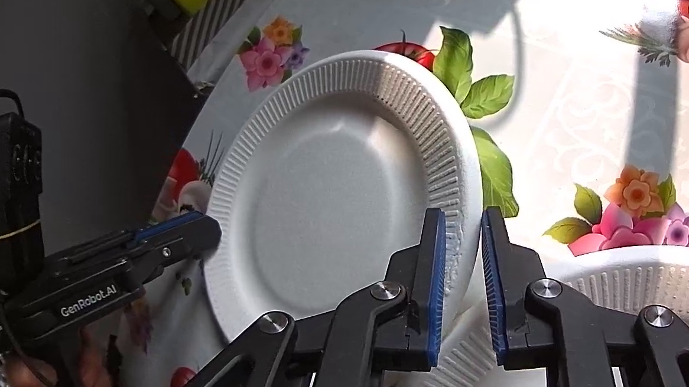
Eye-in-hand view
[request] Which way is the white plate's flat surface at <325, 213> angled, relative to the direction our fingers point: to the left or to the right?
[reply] To the left.
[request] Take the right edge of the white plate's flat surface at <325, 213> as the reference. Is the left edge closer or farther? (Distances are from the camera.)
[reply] Farther.
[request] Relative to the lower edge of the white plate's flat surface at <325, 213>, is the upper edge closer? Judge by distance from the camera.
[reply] No.
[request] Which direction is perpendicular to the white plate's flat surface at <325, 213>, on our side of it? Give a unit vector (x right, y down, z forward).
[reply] x=-0.58, y=-0.28, z=-0.76
